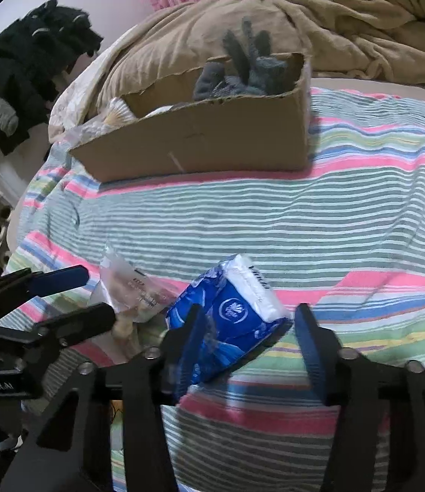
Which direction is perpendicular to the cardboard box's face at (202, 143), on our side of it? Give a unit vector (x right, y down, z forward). x=-0.28, y=0.89, z=-0.37
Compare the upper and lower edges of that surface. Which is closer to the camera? Upper.
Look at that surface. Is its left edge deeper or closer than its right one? Deeper.
